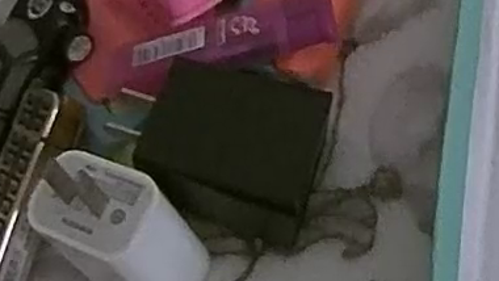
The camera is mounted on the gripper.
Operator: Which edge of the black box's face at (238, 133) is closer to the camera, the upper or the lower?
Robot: lower
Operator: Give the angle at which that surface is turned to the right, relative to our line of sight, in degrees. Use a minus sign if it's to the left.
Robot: -7
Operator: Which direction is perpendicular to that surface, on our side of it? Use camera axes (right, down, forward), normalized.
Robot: [-0.10, -0.51, -0.86]
